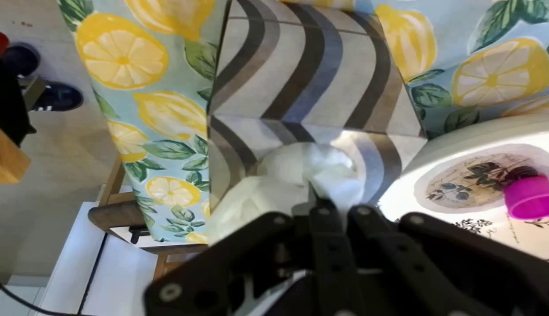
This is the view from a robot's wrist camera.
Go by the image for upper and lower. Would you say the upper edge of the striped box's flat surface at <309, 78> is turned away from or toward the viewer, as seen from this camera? Away.
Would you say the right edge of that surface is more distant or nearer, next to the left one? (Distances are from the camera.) More distant.
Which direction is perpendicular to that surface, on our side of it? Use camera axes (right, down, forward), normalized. x=0.16, y=-0.62, z=-0.77
